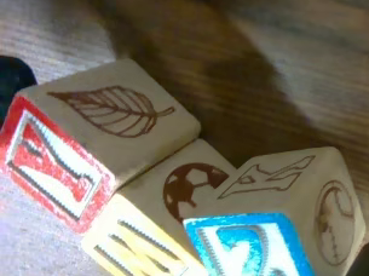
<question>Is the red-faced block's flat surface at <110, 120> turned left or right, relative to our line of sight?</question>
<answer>Right</answer>
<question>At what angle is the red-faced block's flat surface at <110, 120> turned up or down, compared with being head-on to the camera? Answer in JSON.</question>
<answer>{"direction": "up", "degrees": 40}</answer>
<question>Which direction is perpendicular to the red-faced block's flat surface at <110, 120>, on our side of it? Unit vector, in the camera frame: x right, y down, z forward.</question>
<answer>[0.31, -0.60, -0.73]</answer>
